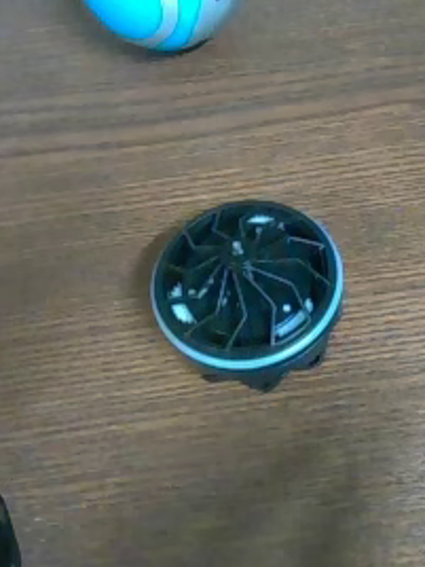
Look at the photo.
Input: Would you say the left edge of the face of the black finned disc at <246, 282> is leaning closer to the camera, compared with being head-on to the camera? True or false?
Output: false
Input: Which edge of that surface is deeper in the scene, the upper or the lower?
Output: the upper edge
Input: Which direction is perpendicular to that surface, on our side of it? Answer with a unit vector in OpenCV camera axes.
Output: x=-0.22, y=-0.47, z=-0.86
